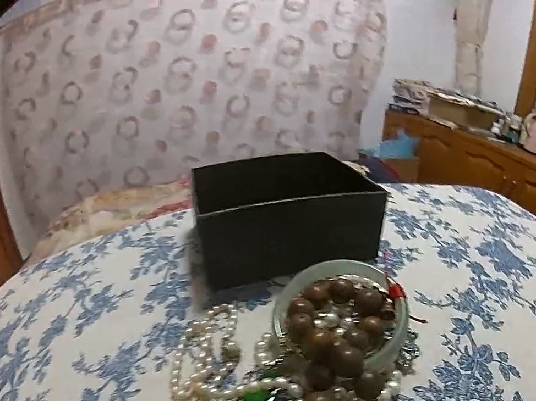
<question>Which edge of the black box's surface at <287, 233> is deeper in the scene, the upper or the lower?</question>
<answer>The lower edge.</answer>
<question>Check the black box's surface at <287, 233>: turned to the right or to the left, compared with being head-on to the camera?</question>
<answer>To the right.</answer>
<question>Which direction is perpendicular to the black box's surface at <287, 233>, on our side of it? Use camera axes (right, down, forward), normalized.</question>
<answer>x=0.24, y=0.35, z=-0.90</answer>
